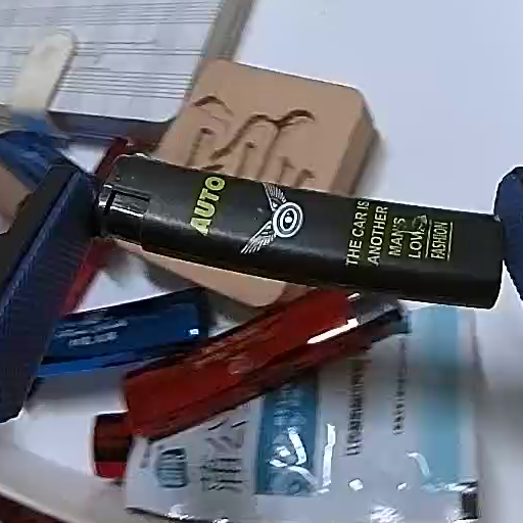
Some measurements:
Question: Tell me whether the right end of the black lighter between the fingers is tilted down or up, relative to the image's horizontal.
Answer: Down

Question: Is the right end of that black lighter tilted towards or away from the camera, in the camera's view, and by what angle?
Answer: Towards the camera by 7 deg

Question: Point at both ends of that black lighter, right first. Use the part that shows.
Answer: column 503, row 265 and column 95, row 192

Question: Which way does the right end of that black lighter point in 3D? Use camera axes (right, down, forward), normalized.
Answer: (0.97, 0.20, -0.16)

